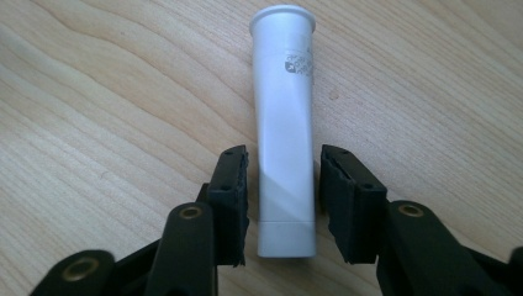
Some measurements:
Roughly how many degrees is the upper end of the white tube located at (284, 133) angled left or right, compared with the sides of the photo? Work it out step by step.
Ends: upper (279, 5); lower (288, 257)
Result: left by 2 deg

